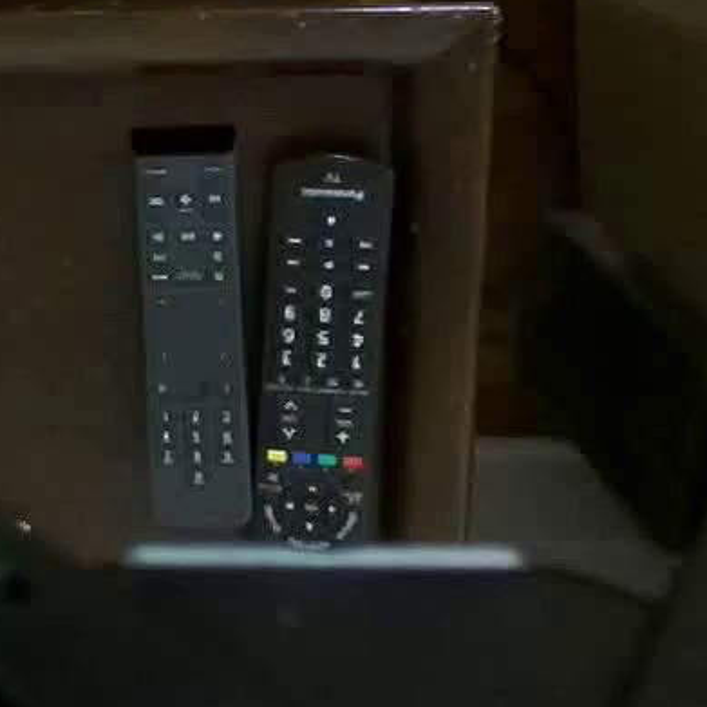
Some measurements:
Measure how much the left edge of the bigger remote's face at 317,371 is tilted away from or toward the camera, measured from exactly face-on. Toward the camera by 4°.
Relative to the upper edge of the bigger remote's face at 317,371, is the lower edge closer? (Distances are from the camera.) No.
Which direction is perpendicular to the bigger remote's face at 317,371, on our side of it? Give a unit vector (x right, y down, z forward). [0.09, 0.40, -0.91]
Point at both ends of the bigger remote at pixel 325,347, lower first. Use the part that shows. 320,549 and 329,155
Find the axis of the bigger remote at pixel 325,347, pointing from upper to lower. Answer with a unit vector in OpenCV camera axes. [-0.05, 0.92, 0.40]
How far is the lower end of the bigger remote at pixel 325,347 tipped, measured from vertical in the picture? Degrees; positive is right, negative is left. -1
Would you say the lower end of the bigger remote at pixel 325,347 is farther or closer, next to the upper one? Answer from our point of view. Farther.
